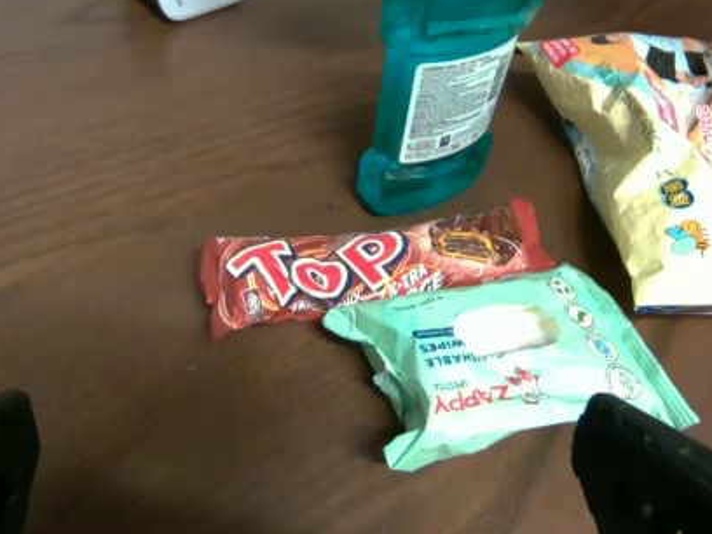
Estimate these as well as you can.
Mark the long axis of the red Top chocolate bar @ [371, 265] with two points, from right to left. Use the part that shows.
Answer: [548, 235] and [203, 294]
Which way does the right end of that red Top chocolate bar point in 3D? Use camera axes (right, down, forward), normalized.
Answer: (0.96, -0.17, 0.24)
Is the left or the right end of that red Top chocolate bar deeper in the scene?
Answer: right
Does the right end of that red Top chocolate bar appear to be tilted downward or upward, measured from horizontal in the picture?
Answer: up
